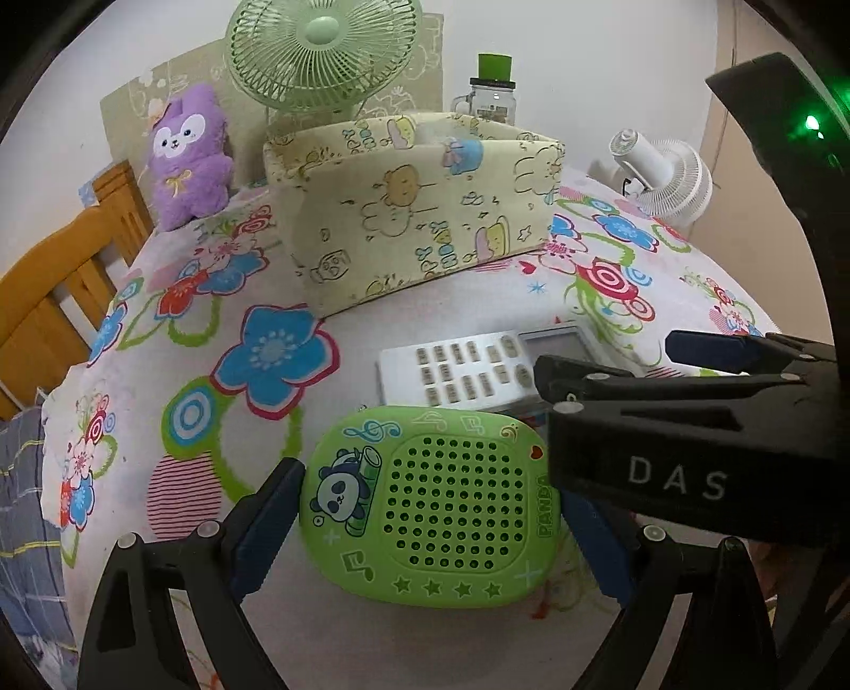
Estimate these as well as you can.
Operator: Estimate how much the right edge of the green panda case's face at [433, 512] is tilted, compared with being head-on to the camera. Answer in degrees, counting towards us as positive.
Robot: -3
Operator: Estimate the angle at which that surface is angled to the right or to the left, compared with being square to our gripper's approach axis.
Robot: right by 1°
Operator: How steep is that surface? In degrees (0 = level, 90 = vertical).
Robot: 13°
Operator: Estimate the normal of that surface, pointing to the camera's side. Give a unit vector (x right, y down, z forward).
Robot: x=0.02, y=-0.48, z=-0.87
